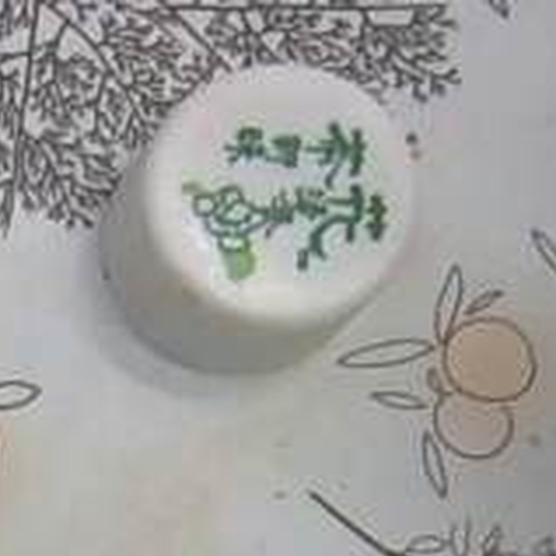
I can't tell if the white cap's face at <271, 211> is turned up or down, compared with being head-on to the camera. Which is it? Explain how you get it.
Normal (right, down, forward): (0.37, -0.41, -0.83)
Result: up
